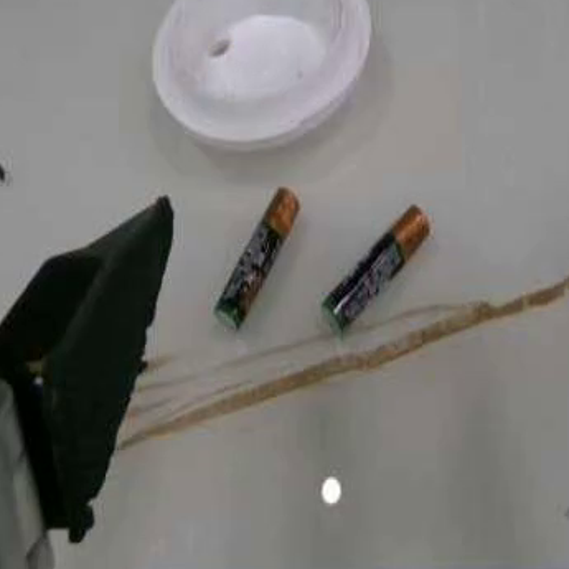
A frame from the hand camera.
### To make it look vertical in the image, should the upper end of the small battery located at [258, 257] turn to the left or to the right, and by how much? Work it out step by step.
Ends: upper [292, 192]; lower [225, 323]
Result: turn it 27° left

